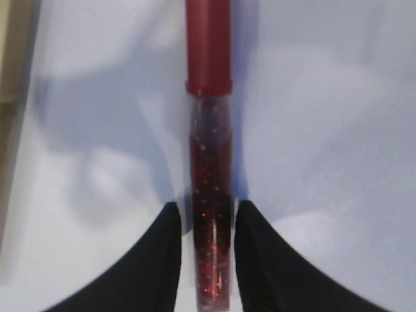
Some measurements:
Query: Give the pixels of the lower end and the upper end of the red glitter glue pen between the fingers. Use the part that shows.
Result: (214, 311) and (209, 0)
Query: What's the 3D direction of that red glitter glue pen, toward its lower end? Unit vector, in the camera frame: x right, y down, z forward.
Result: [0.02, 0.90, 0.44]
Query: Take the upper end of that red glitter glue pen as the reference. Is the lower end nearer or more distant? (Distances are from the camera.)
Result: More distant.
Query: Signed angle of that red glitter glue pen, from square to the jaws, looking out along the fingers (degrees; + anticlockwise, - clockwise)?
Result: 1
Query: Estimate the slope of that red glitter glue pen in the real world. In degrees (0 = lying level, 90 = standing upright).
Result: 1°.
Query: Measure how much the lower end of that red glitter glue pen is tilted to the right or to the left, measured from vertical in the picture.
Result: 1° right.
